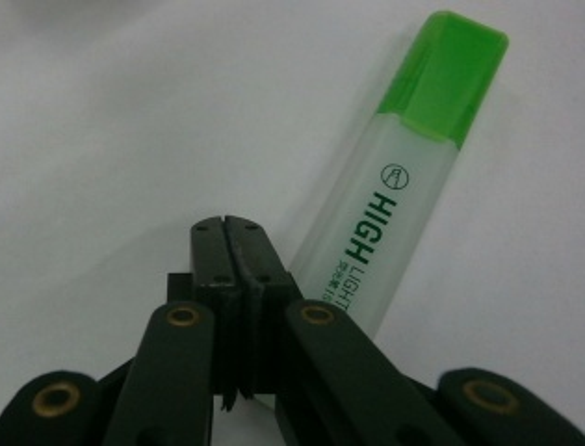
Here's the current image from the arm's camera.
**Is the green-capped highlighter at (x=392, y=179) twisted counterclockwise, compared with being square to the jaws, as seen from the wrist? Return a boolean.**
False

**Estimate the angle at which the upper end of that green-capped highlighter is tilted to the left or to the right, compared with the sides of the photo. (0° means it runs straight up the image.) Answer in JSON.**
{"direction": "right", "degrees": 27}

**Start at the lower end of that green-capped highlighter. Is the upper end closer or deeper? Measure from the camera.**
Deeper.

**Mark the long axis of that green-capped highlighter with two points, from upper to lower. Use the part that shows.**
(x=474, y=17) and (x=325, y=312)

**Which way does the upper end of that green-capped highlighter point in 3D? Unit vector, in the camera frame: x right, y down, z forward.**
[0.45, -0.87, 0.21]

